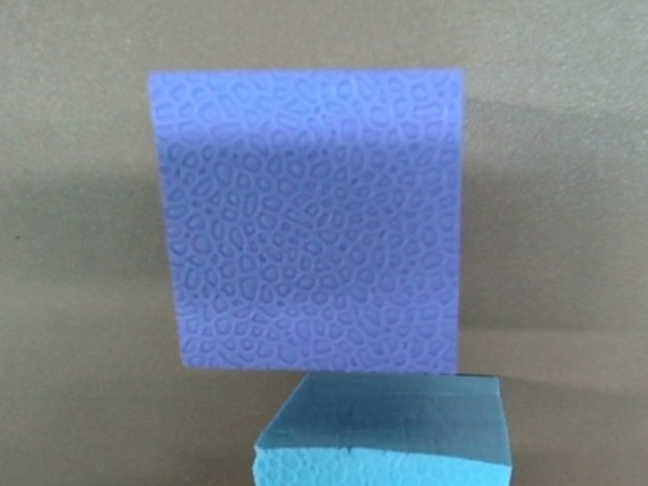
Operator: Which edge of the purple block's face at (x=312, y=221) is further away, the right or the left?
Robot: Left
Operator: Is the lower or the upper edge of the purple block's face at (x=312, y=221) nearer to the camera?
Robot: Upper
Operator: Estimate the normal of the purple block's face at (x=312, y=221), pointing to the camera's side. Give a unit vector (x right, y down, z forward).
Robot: [-0.24, 0.19, -0.95]
